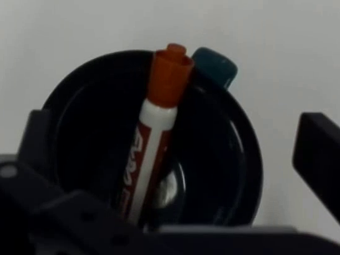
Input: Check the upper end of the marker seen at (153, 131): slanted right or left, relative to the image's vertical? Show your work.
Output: Ends: upper (177, 44); lower (128, 222)
Result: right
